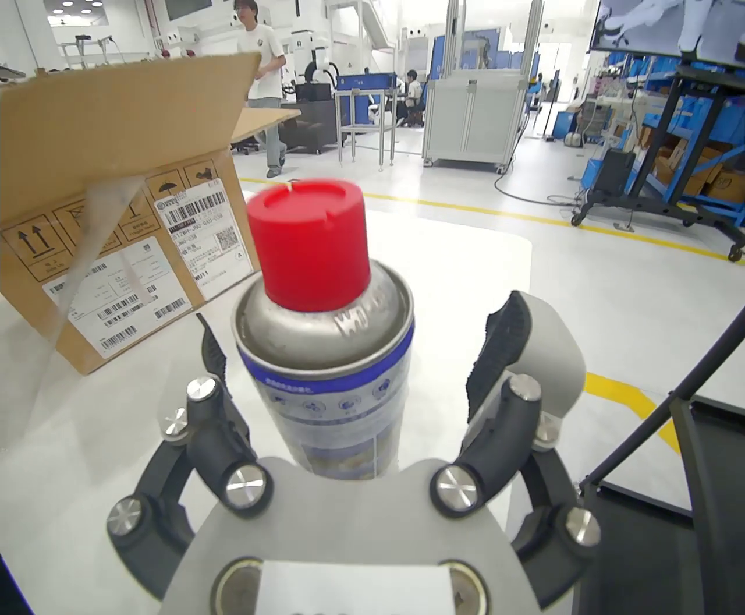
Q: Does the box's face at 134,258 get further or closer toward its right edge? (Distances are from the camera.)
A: further
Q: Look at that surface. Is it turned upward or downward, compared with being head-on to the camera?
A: down
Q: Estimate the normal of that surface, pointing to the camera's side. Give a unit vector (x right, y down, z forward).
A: x=0.82, y=0.39, z=-0.42
